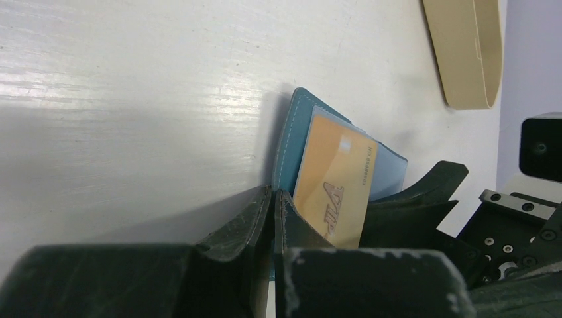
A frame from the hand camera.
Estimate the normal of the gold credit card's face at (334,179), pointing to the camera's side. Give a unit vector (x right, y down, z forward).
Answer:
(0.50, -0.01, -0.87)
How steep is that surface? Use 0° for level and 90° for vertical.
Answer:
14°.
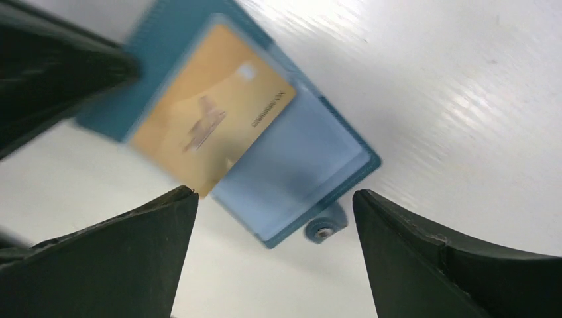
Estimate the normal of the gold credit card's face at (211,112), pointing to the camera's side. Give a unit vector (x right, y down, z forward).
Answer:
(0.02, 0.33, -0.94)
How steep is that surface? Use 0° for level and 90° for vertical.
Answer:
7°.
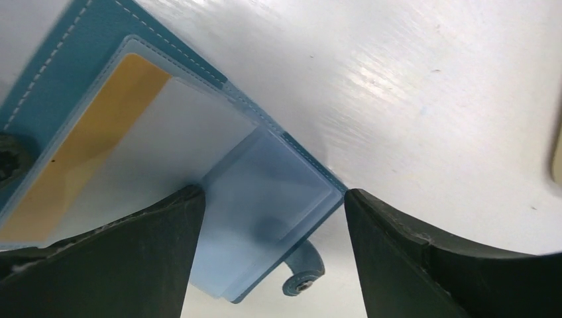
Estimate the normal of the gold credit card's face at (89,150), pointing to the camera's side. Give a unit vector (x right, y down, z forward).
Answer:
(0.62, 0.60, -0.51)
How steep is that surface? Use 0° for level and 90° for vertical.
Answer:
34°.
